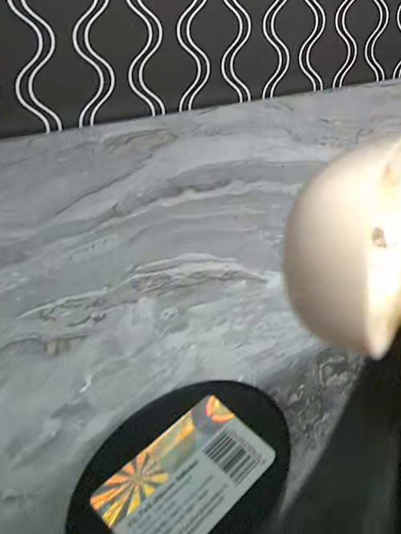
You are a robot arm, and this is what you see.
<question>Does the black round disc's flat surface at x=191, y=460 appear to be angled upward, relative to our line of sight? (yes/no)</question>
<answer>Yes</answer>
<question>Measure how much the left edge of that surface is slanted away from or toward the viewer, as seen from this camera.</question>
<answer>Away by 7 deg</answer>
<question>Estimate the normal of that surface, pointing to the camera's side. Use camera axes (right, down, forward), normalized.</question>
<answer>[-0.07, -0.77, -0.64]</answer>
